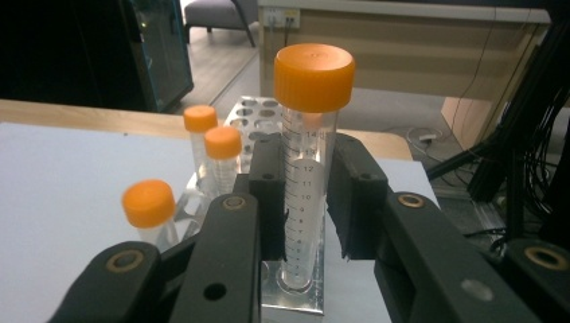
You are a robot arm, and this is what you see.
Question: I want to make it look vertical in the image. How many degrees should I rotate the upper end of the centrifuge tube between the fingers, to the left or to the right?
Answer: Turn it 3 degrees left

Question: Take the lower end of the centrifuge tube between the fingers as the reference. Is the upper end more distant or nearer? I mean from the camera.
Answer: Nearer

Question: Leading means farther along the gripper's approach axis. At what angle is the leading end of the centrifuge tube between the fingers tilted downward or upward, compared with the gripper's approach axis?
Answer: 71 degrees down

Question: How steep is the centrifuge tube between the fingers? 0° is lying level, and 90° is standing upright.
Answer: 88 degrees

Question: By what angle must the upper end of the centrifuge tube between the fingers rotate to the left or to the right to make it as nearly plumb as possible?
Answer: Turn it 1 degree right

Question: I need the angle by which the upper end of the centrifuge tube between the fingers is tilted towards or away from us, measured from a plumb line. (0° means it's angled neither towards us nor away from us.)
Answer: 2 degrees towards

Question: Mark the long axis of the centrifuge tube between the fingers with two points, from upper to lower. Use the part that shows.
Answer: (x=314, y=44) and (x=300, y=290)

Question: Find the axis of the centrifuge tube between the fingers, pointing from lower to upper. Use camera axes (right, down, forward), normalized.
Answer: [0.00, -0.80, -0.60]

